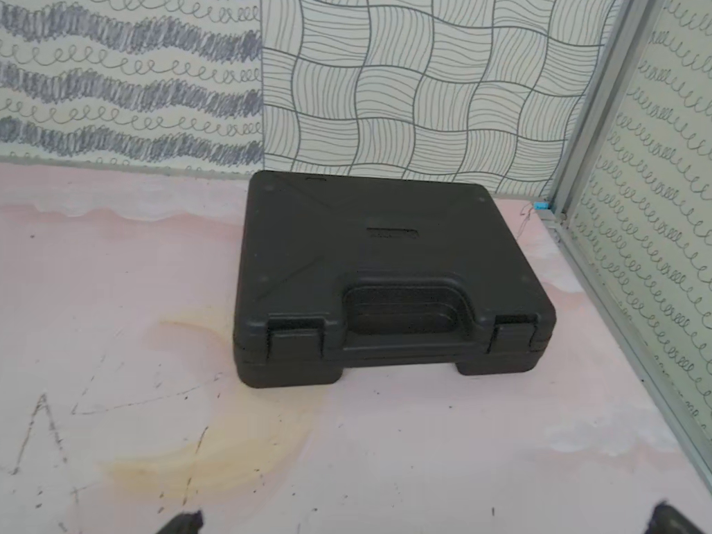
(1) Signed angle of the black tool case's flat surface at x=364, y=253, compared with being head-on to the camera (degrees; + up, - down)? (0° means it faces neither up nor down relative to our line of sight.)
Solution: 52
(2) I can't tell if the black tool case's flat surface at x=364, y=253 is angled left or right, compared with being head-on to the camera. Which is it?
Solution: Right.
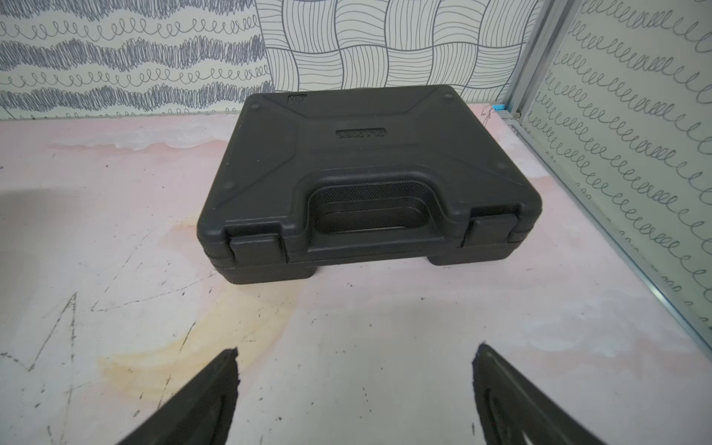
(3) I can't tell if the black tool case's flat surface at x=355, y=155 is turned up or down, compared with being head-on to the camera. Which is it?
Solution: Up.
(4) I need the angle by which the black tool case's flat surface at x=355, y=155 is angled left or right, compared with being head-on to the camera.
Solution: 0°.
